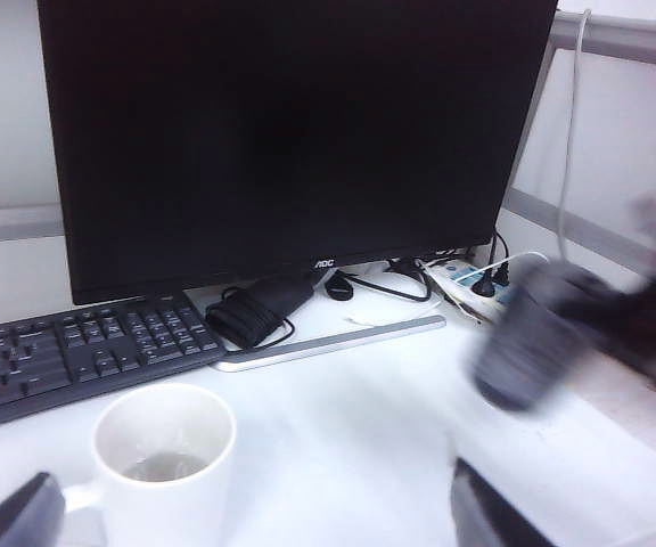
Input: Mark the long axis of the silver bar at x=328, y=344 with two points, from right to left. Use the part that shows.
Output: x=445, y=320 and x=213, y=368
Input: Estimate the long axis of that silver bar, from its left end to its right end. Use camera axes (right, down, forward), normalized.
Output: x=0.86, y=-0.12, z=0.49
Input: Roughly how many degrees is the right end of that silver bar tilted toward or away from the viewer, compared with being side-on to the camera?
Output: 30° away
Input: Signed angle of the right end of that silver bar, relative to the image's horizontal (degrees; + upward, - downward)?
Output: 12
